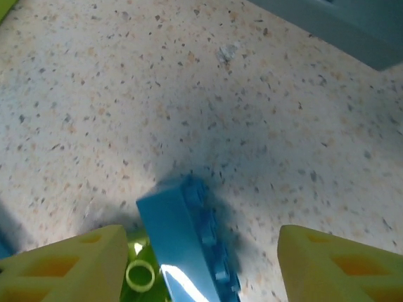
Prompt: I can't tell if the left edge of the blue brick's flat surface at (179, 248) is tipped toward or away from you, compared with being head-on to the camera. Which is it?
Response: Away

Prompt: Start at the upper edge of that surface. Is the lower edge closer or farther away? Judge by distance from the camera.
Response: Farther away

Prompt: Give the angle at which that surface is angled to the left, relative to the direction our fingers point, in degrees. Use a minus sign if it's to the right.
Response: 7

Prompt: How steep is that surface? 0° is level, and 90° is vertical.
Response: 0°

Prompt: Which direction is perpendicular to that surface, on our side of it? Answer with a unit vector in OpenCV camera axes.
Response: (-0.11, 0.09, -0.99)

